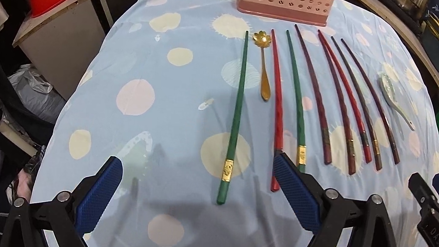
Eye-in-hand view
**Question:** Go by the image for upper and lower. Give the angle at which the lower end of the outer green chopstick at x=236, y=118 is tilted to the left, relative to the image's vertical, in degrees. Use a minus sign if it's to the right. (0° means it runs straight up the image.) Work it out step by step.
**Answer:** Ends: lower x=220, y=205; upper x=247, y=31
Result: 9

